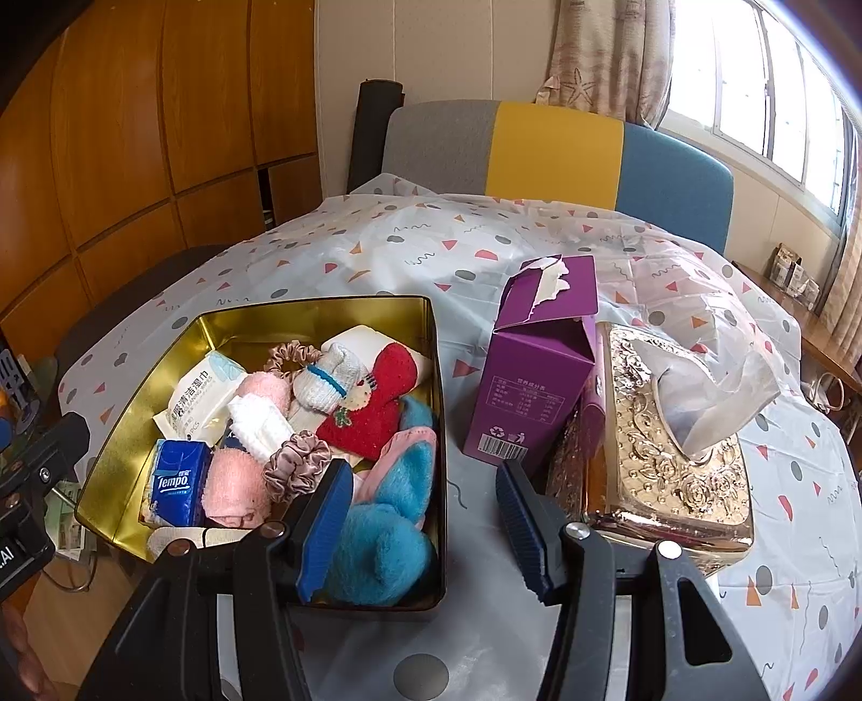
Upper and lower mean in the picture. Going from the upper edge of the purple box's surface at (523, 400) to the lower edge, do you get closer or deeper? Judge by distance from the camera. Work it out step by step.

Normal (right, down, forward): [-0.35, 0.56, -0.75]
Result: Deeper.

